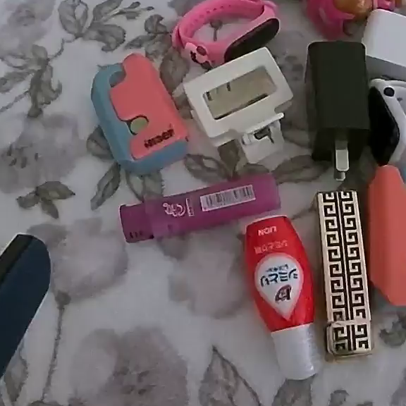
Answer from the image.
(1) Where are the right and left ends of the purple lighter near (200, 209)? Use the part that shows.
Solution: (277, 189) and (122, 227)
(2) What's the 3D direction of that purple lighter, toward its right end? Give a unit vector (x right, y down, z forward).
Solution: [0.97, -0.24, -0.04]
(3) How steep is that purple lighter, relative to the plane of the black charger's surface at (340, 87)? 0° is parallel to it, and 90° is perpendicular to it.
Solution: 0 deg.
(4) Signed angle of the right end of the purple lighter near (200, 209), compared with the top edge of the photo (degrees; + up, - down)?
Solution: 14
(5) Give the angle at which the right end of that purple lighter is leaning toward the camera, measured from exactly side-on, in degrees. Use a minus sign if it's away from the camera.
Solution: 3
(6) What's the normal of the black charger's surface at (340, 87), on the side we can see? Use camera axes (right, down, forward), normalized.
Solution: [-0.11, -0.25, -0.96]
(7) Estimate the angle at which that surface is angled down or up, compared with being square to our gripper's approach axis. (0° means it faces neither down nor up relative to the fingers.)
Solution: Up by 41 deg.
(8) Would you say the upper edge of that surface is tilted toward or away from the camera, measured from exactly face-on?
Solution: Away from the camera.
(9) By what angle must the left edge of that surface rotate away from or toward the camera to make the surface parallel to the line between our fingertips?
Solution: Turn it toward the camera by 4 deg.
